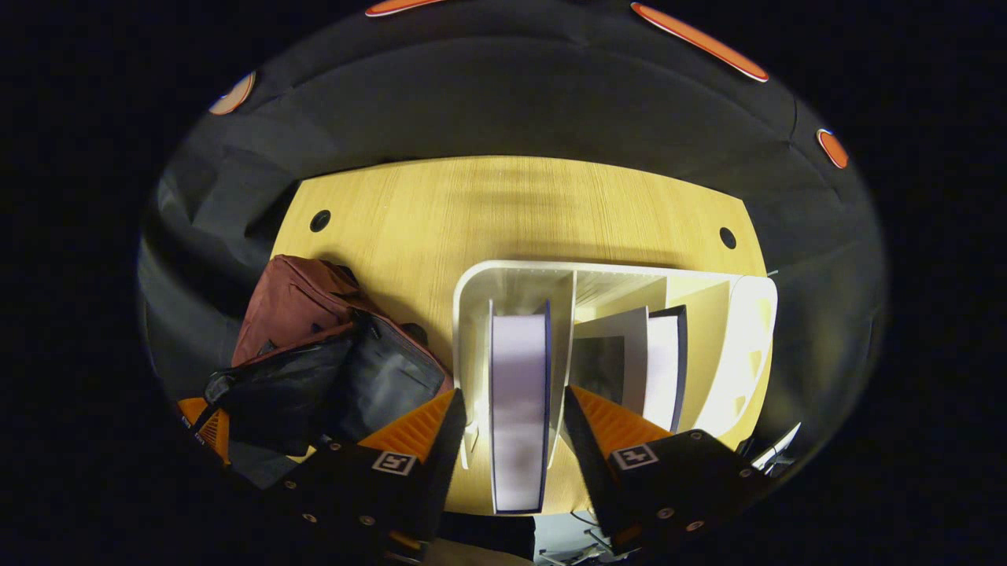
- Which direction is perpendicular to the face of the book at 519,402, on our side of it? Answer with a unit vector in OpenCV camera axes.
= [0.00, -0.24, -0.97]
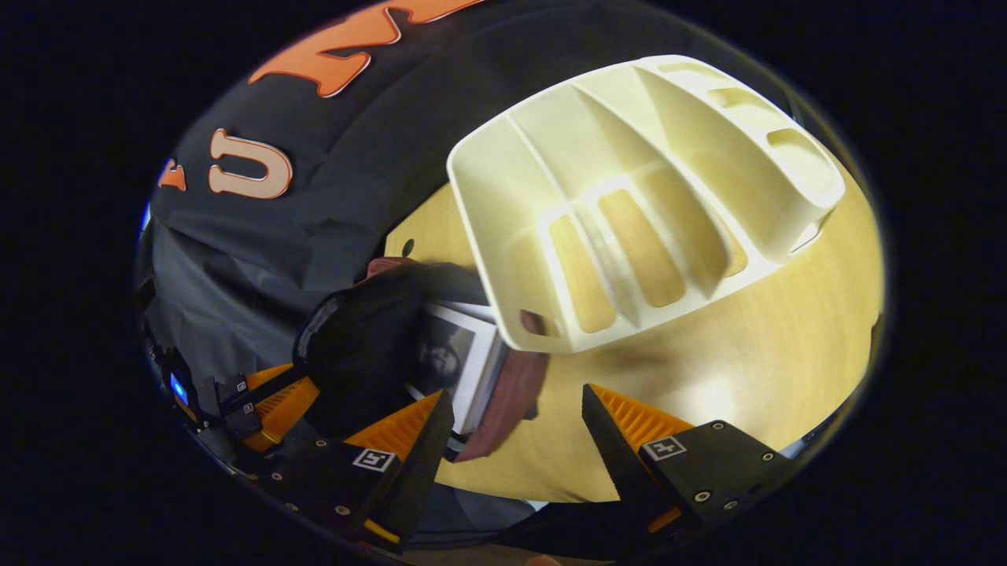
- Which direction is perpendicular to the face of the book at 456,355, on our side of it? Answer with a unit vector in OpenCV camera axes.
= [-0.56, -0.28, -0.78]
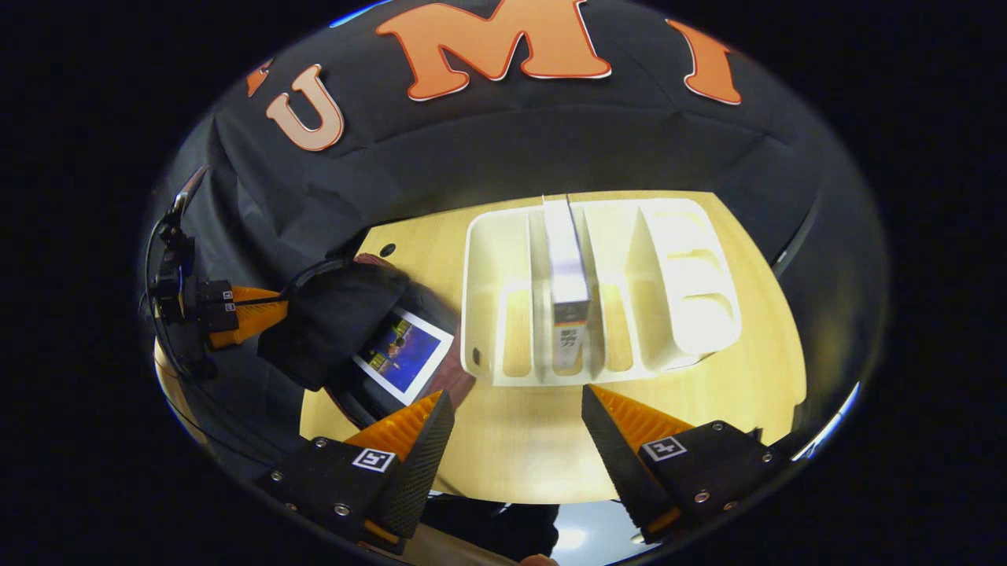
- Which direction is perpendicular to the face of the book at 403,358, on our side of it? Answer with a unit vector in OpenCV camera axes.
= [-0.18, -0.56, -0.81]
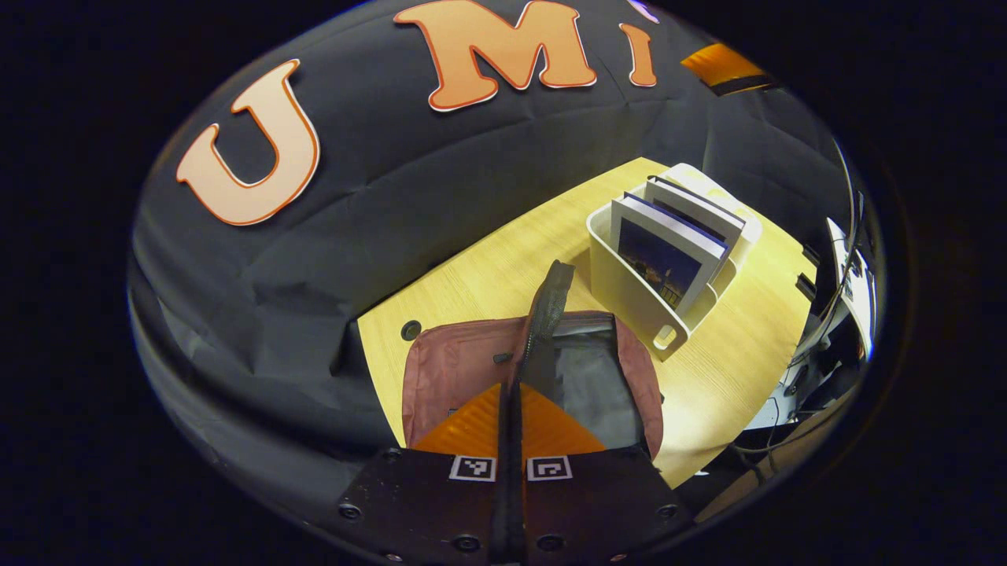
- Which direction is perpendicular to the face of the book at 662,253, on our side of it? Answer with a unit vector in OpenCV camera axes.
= [-0.81, 0.56, -0.15]
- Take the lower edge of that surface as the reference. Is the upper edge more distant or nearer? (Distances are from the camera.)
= nearer
